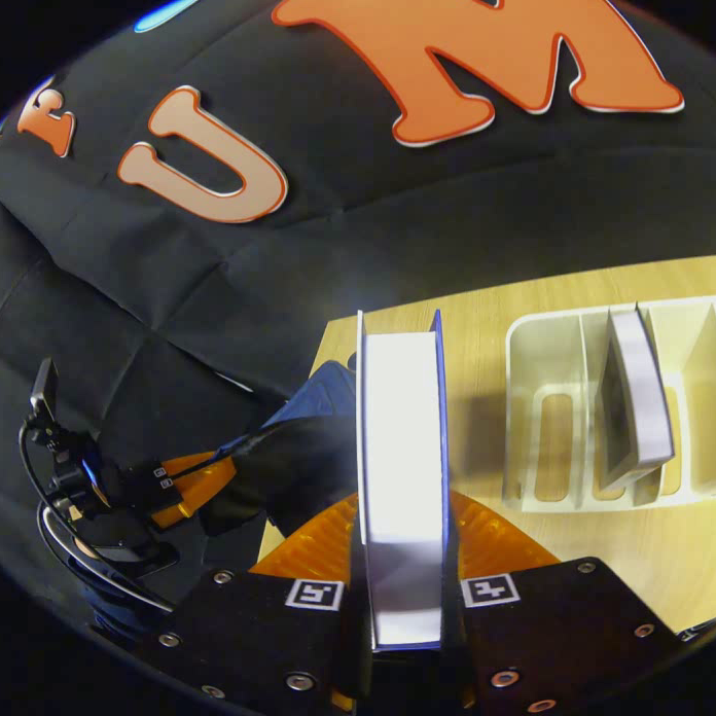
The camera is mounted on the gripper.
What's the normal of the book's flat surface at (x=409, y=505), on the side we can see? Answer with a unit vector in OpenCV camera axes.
(-0.12, -0.36, -0.93)
